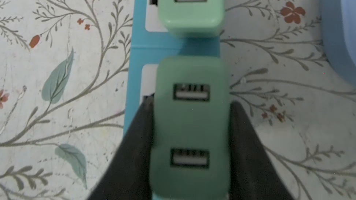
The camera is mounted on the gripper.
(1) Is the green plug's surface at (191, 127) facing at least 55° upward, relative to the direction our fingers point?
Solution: no
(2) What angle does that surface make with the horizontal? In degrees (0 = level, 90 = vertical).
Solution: 2°
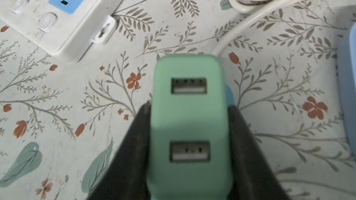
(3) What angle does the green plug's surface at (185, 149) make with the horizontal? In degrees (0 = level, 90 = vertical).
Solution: 9°
